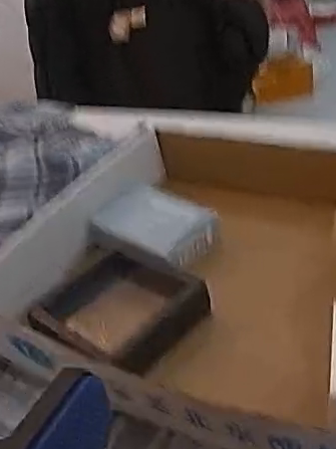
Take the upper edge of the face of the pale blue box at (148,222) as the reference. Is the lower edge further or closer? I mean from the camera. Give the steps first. Normal (right, down, forward): [-0.19, -0.79, -0.58]
Result: closer
